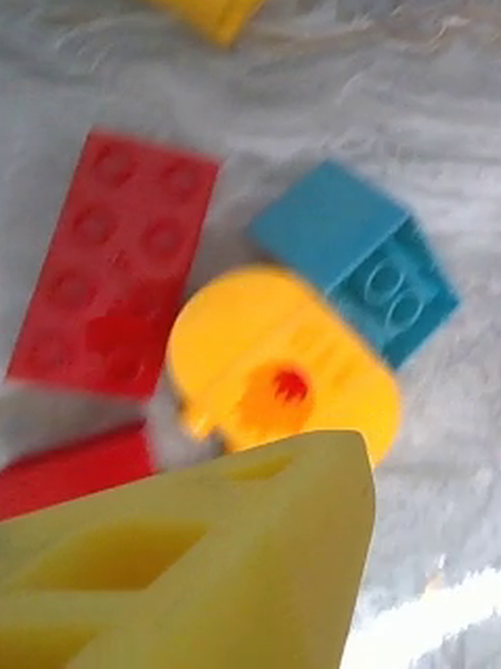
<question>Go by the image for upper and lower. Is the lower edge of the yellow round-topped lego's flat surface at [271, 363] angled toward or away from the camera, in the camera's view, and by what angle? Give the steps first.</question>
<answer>Normal (right, down, forward): (0.06, 0.04, -1.00)
Result: Away from the camera by 4 deg.</answer>
